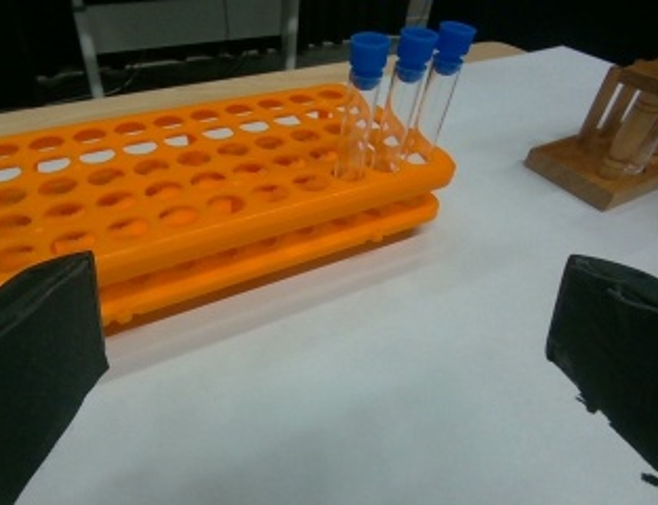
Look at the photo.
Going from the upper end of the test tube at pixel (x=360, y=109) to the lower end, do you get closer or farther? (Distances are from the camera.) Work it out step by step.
Ends: lower (x=350, y=180); upper (x=372, y=32)
Axis, upper to lower (right, down, forward): x=-0.09, y=0.68, z=0.73
Result: farther

